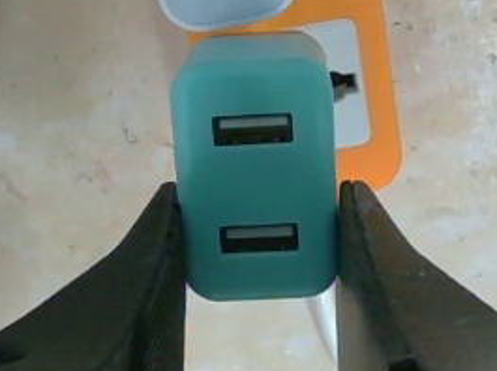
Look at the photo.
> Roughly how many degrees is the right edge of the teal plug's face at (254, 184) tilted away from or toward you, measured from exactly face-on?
0°.
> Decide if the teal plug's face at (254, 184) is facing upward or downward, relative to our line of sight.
Down.
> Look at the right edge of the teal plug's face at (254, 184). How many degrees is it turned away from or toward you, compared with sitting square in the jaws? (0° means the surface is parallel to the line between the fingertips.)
Away by 1°.
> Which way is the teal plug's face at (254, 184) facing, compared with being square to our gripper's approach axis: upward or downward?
Up.
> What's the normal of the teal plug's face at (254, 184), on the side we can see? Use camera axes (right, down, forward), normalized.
x=0.00, y=0.28, z=-0.96
